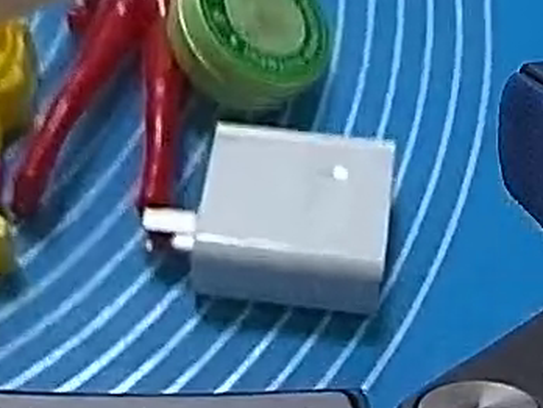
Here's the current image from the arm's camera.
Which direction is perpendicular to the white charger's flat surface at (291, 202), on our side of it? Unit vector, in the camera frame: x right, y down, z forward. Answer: (0.01, -0.50, -0.87)
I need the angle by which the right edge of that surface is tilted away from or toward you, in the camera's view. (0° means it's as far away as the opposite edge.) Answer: 1° away
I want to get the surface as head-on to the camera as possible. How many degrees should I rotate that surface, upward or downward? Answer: turn it 30° down
